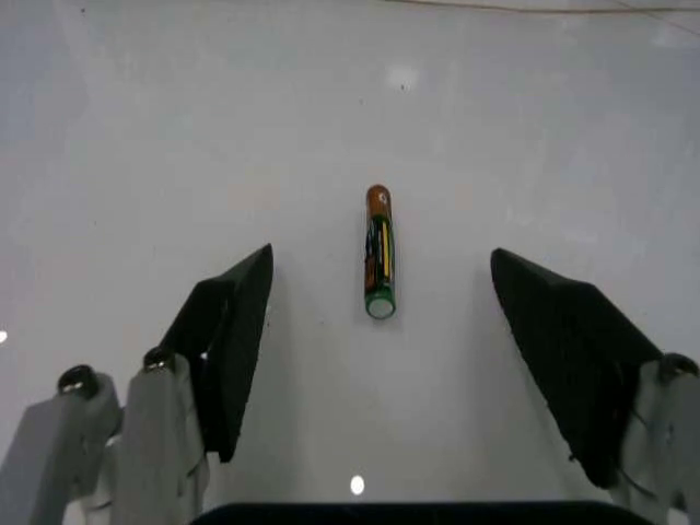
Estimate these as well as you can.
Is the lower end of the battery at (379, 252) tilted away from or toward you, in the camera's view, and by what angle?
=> 41° toward me
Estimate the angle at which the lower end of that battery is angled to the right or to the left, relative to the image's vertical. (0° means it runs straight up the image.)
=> 1° to the right
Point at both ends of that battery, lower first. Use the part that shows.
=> (380, 318) and (378, 185)
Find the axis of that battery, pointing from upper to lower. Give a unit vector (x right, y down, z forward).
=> x=-0.04, y=0.78, z=-0.63
